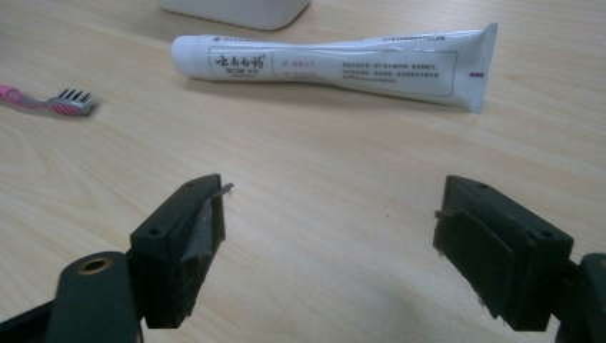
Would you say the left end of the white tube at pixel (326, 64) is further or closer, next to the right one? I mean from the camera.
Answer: further
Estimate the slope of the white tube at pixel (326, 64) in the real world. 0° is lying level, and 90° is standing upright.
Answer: 1°
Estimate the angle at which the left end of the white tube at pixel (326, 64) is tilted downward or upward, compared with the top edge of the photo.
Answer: up by 2°
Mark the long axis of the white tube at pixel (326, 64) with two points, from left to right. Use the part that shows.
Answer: (172, 58) and (490, 71)
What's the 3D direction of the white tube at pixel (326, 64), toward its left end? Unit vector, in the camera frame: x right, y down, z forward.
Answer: [-0.97, -0.11, 0.22]
